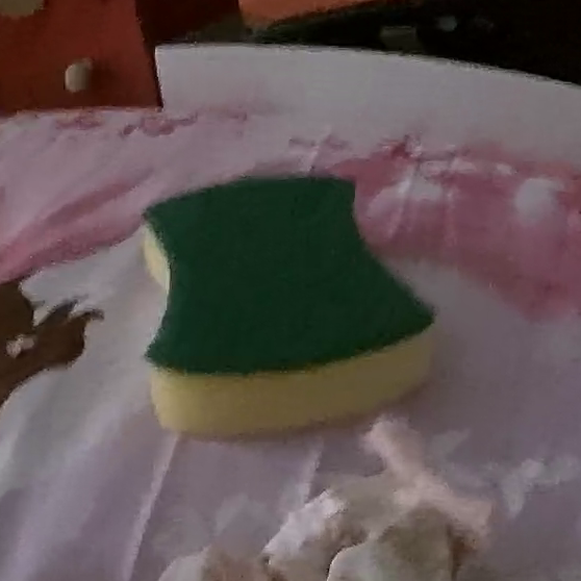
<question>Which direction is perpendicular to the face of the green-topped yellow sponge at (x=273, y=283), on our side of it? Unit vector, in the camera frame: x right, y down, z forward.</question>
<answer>(-0.05, -0.79, -0.61)</answer>
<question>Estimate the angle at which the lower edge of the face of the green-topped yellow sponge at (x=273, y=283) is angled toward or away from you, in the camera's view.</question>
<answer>Toward by 53°.</answer>
